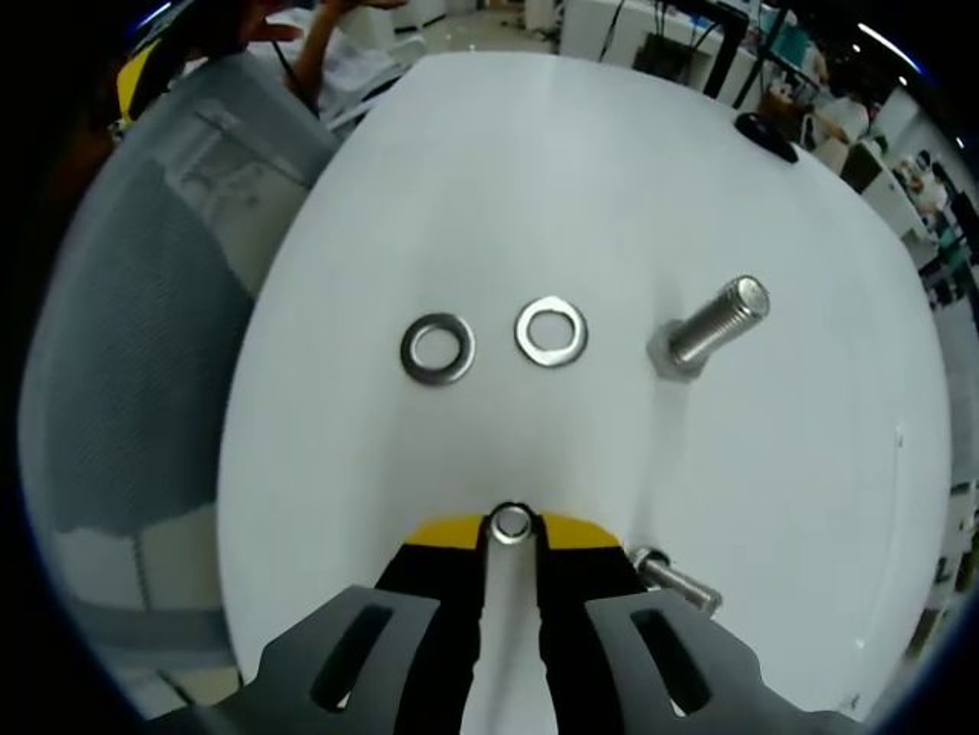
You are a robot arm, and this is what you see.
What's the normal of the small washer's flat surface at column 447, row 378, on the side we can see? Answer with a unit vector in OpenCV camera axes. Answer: [-0.03, -0.30, -0.95]
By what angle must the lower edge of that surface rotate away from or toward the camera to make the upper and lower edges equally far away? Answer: Turn it away from the camera by 16°
